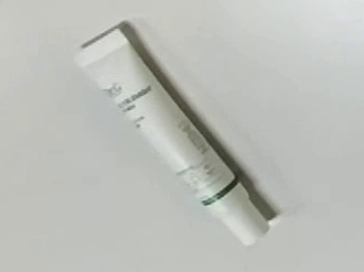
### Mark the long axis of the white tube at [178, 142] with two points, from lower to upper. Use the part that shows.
[258, 238] and [93, 39]

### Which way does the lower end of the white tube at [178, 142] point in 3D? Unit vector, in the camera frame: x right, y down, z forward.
[0.59, 0.79, 0.14]

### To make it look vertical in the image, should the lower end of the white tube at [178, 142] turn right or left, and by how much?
Turn it 40 degrees left

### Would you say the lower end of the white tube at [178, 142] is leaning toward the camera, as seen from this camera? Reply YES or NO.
NO

